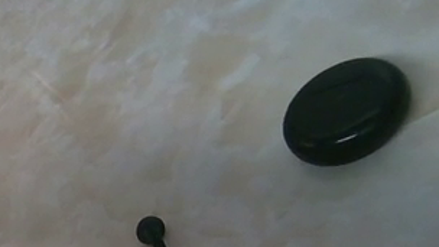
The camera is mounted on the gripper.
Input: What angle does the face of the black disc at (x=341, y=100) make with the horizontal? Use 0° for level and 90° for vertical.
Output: 1 deg
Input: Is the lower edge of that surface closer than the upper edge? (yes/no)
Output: yes
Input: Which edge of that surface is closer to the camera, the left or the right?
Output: right
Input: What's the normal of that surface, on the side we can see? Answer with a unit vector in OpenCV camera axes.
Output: [-0.48, -0.57, -0.67]
